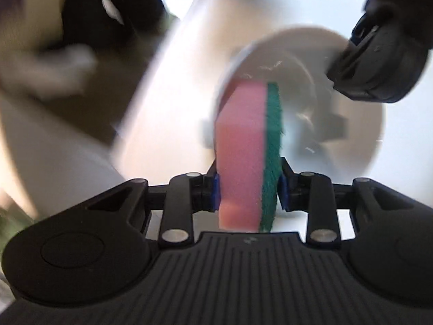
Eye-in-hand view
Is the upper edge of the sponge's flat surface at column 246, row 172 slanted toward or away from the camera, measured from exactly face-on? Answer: toward
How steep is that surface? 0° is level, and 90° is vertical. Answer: 20°
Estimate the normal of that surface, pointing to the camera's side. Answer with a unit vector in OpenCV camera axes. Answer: x=-0.22, y=0.33, z=-0.92
